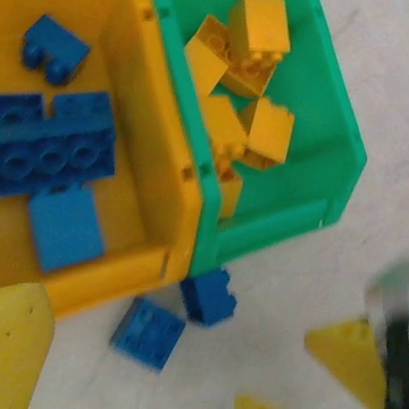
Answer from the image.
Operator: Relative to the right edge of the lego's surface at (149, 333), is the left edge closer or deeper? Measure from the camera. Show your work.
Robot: Normal (right, down, forward): [0.38, -0.12, -0.92]
Result: Closer.
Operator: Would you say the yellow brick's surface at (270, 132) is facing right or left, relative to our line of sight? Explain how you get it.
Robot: Normal (right, down, forward): [0.40, -0.11, -0.91]
Result: Right.
